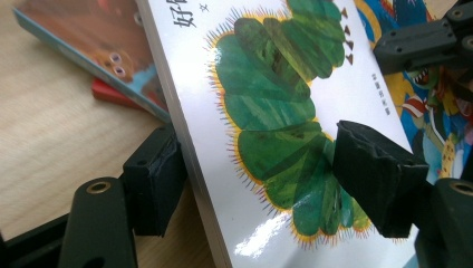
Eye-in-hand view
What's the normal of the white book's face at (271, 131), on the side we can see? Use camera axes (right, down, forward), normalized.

[0.44, -0.19, -0.88]

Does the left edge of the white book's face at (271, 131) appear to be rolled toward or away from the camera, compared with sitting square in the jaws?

Toward the camera

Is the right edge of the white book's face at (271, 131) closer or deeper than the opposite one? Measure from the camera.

Deeper

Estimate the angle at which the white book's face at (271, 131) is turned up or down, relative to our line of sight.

Up by 14°

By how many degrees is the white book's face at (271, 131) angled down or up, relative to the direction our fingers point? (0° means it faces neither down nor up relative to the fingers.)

Up by 30°

